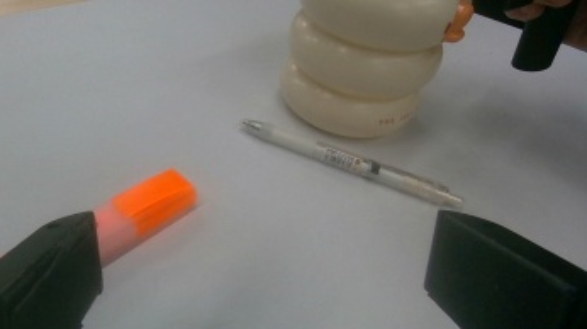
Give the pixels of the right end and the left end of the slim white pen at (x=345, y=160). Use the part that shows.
(x=463, y=201) and (x=242, y=125)
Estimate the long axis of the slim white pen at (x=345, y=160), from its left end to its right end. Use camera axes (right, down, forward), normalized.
[0.94, 0.34, -0.06]
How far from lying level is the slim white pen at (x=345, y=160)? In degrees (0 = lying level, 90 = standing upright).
1 degree
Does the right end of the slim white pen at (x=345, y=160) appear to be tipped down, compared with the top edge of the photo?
yes
